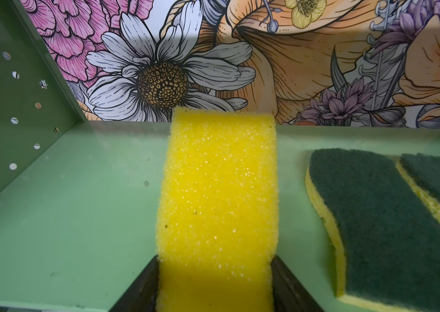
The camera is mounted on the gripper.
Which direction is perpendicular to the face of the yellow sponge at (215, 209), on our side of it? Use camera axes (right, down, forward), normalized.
(0.00, -0.35, -0.94)
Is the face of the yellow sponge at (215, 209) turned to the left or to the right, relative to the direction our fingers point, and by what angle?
Left by 3 degrees.
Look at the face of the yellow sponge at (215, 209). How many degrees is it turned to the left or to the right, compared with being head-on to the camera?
Left by 1 degree.
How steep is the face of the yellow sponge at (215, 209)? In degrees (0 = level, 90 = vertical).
28 degrees.
